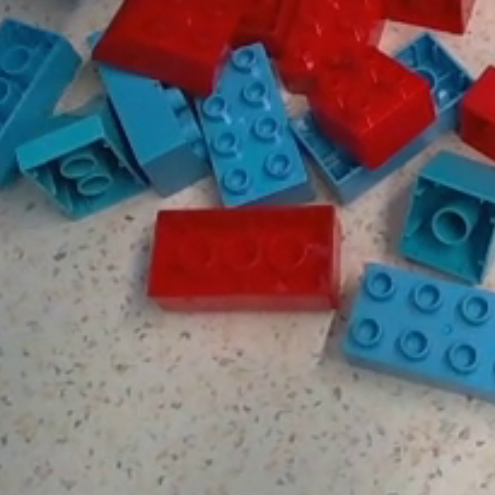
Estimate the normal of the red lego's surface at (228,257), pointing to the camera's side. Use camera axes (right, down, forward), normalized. [-0.21, -0.33, -0.92]
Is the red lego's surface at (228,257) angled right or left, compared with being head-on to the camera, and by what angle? 14° left
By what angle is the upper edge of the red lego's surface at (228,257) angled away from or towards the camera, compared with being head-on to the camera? 19° away from the camera
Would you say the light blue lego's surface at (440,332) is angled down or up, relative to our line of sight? Up
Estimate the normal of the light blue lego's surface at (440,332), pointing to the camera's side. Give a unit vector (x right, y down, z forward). [-0.24, -0.33, -0.91]
